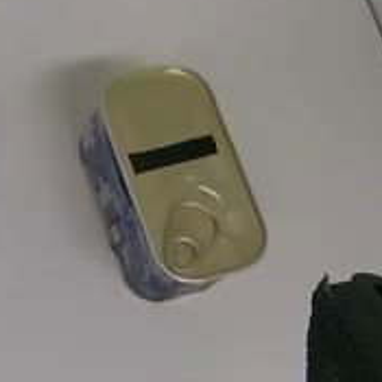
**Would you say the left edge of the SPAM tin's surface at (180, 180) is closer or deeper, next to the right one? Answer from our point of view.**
closer

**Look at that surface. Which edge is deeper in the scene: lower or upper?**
upper

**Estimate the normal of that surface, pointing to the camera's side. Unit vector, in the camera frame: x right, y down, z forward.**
[0.33, -0.35, -0.88]

